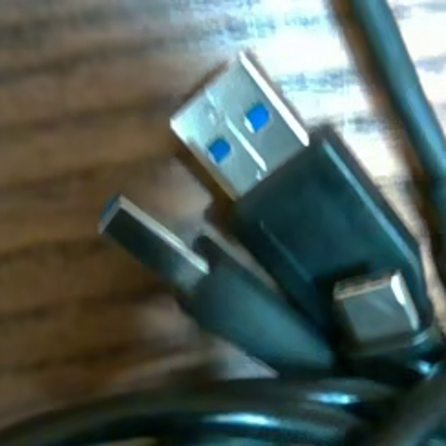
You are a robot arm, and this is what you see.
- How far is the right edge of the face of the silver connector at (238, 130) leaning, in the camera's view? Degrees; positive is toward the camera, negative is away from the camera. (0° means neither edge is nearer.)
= -4
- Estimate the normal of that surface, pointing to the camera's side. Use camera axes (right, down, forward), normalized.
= (0.04, 0.07, -1.00)
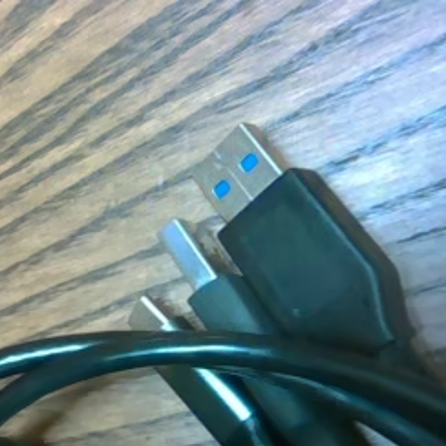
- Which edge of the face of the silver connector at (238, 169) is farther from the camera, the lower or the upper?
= upper
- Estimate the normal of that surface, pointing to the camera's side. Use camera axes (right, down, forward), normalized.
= (-0.31, -0.17, -0.94)
